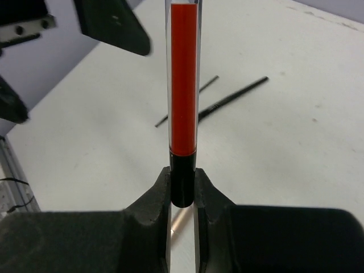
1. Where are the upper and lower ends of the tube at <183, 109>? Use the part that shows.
<182, 0> and <184, 207>
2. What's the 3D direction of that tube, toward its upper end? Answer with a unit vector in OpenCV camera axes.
[-0.01, -0.84, -0.55]
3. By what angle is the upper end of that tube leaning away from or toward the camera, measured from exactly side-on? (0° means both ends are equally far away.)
Toward the camera by 32 degrees.
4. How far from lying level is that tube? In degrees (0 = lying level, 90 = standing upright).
53 degrees.
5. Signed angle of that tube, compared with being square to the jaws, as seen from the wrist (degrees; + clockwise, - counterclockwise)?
0
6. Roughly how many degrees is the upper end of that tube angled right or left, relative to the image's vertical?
Left by 1 degree.
